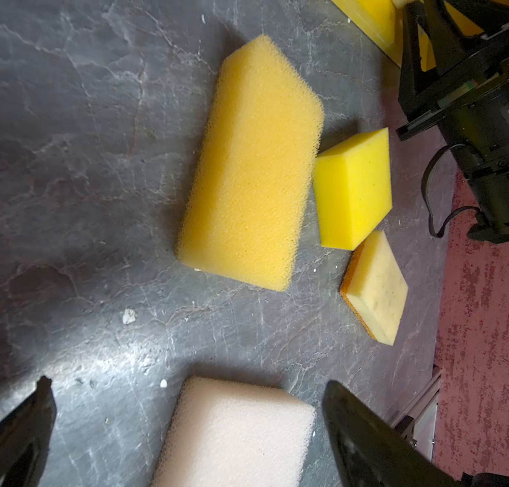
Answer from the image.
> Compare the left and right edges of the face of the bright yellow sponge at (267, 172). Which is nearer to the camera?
the left edge
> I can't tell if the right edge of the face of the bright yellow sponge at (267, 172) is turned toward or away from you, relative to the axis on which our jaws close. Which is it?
away from me
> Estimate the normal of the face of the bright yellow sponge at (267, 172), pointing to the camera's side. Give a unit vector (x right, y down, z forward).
x=0.74, y=0.09, z=-0.66
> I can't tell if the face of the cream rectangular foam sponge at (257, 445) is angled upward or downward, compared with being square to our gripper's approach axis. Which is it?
upward
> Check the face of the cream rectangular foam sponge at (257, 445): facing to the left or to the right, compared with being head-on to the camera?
to the right
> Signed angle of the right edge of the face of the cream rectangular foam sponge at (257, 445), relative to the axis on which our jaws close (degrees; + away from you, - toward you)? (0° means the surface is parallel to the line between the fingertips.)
35
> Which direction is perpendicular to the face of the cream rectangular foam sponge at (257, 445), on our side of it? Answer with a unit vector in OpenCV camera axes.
x=0.75, y=0.07, z=-0.66
